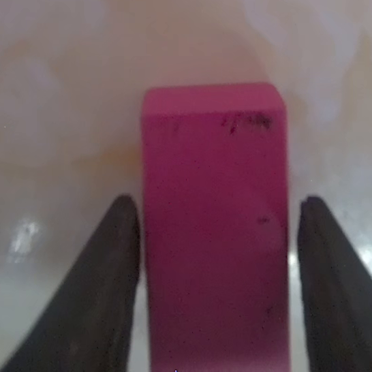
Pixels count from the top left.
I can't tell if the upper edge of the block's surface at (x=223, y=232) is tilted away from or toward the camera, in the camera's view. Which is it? toward
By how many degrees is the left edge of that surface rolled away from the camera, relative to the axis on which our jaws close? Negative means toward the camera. 0
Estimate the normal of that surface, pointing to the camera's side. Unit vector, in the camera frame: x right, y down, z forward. x=-0.07, y=0.47, z=-0.88
